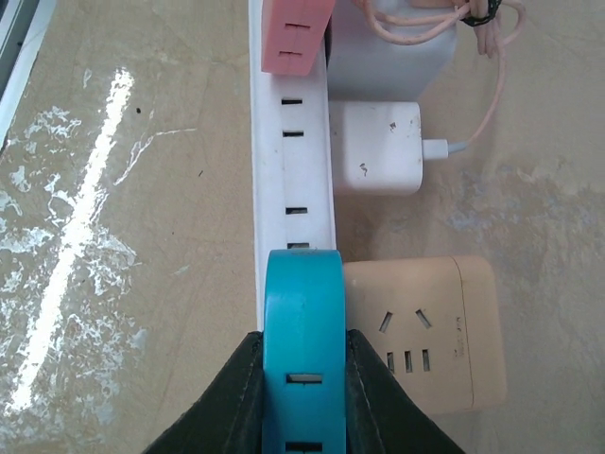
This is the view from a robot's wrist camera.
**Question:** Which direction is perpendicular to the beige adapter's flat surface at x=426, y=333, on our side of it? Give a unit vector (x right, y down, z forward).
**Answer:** (0.14, -0.14, -0.98)

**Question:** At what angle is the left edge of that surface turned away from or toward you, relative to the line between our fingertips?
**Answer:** 9° toward

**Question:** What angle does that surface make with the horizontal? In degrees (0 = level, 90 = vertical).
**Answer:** 2°

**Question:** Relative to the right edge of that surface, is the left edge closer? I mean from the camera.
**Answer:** Yes

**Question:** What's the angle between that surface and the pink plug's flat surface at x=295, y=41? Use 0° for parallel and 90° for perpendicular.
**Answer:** 74°

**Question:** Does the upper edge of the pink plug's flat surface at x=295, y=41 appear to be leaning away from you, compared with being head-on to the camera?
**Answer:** No

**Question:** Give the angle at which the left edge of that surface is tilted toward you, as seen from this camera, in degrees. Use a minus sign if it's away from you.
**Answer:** 2

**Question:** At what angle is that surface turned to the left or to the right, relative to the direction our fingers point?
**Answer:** 4° right

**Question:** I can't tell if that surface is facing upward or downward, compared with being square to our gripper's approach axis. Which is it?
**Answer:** Down

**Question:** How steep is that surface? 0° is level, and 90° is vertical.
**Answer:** 74°

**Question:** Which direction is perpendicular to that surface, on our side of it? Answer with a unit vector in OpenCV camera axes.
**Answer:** (0.04, 0.92, -0.40)

